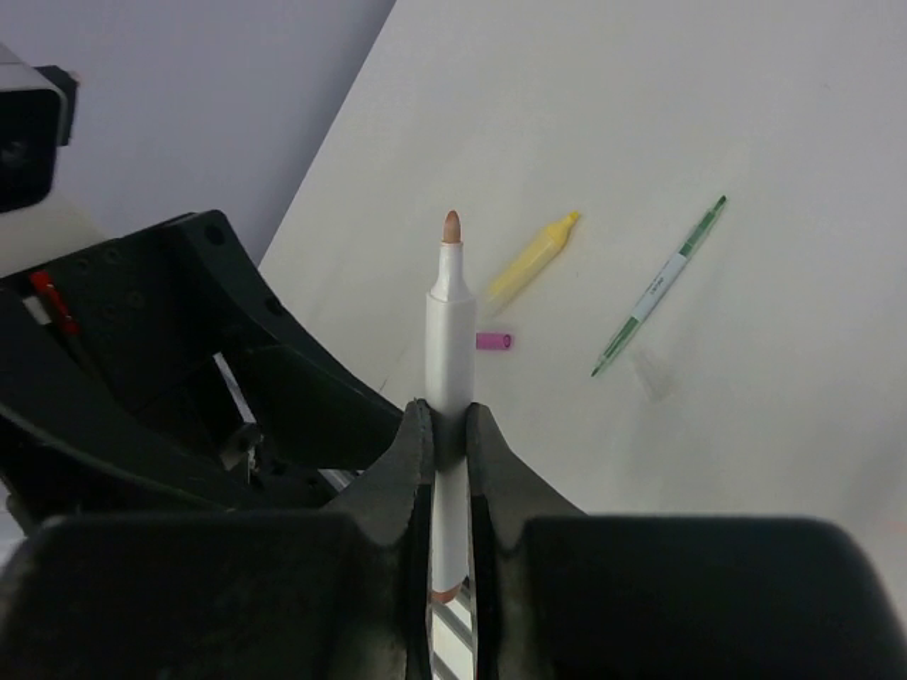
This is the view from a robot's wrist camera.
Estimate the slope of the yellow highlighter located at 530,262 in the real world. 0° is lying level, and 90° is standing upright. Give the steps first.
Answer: Ends: lower 484,309; upper 578,213
Axis, upper to lower (right, down, forward): [-0.67, 0.69, 0.27]
Up: [-0.59, -0.28, -0.75]
Result: 0°
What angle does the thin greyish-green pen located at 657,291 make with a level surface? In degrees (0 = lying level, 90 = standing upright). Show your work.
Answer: Ends: upper 726,197; lower 593,376
Axis, lower to upper (right, down, forward): [0.57, -0.81, -0.14]
Up: [-0.59, -0.28, -0.75]
Result: 0°
